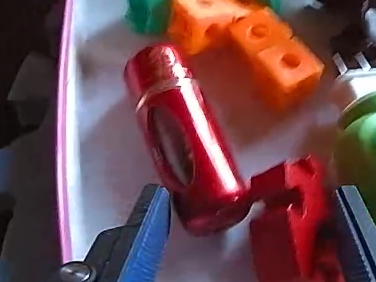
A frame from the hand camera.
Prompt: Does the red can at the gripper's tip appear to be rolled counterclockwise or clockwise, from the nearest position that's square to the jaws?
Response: Counterclockwise.

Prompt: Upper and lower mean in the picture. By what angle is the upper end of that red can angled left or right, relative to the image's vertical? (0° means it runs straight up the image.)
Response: Left by 24°.

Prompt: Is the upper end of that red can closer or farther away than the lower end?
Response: Farther away.

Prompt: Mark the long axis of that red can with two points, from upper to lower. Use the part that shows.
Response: (145, 47) and (225, 229)

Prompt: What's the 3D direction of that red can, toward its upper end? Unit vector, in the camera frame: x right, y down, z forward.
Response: [-0.38, -0.85, 0.38]

